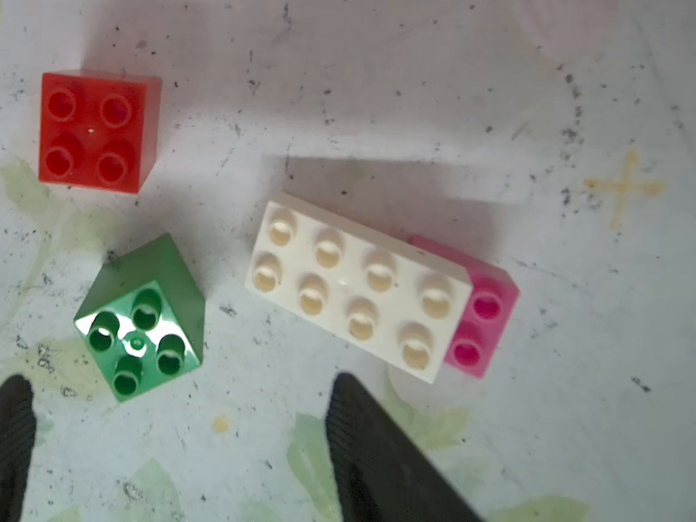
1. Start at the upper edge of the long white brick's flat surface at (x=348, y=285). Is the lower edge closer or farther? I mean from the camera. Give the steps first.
Normal (right, down, forward): [-0.10, 0.27, -0.96]
Result: farther
